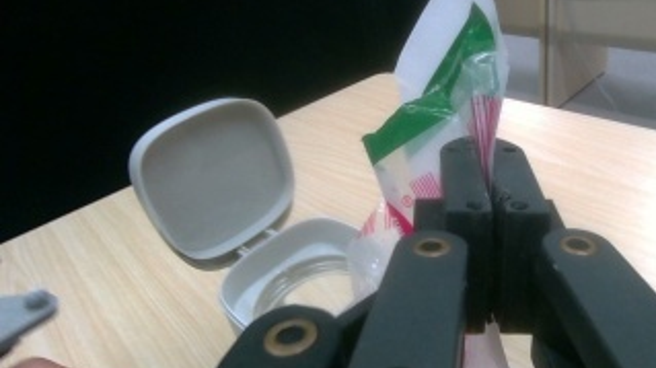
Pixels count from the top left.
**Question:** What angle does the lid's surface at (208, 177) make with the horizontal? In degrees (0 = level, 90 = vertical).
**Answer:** 90°

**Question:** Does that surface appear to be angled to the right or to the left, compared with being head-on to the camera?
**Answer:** To the right

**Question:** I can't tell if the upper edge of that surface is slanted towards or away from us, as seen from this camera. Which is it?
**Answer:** Towards us

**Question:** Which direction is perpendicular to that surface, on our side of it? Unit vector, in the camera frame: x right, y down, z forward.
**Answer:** (0.66, 0.27, -0.70)

